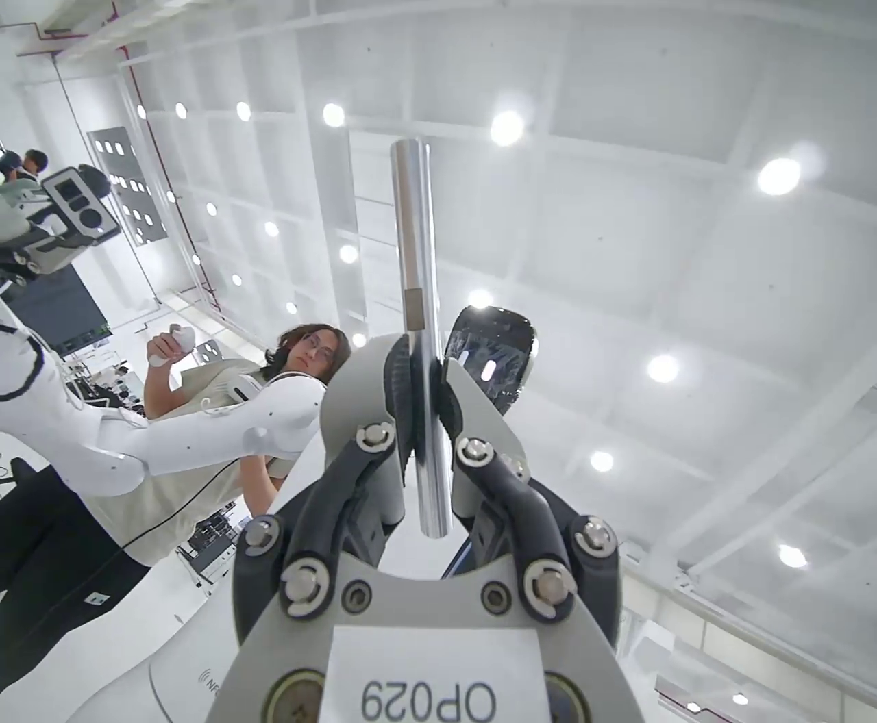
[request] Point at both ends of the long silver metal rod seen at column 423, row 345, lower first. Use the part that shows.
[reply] column 438, row 537 and column 406, row 139
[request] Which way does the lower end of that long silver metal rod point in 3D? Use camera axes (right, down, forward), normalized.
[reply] [0.07, 0.99, 0.14]
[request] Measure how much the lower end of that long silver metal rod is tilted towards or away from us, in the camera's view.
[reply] 7° away
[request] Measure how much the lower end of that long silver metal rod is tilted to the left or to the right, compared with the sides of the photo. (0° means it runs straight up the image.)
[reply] 5° right
